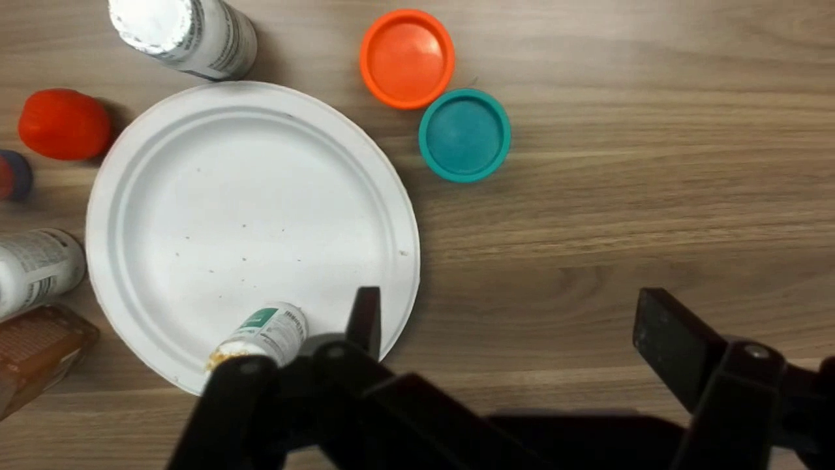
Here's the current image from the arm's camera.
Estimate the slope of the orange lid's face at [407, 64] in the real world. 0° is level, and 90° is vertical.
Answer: 1 degree
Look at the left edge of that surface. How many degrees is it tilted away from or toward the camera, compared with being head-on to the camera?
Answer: 3 degrees away from the camera
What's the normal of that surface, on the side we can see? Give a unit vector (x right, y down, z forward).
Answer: [-0.03, 0.19, -0.98]
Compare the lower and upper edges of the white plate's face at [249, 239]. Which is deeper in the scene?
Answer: The lower edge
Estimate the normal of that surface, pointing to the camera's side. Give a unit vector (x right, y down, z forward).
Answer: [0.00, 0.22, -0.98]
